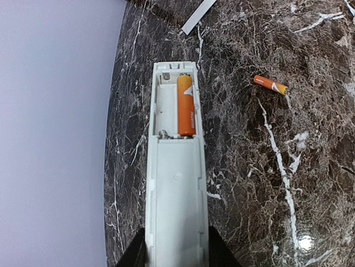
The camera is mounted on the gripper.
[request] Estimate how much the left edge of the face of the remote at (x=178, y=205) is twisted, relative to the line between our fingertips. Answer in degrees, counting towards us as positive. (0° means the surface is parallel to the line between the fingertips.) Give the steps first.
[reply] Normal (right, down, forward): x=-0.04, y=-0.45, z=-0.89
Line between the fingertips: x=1.00, y=-0.02, z=0.01
Result: -3
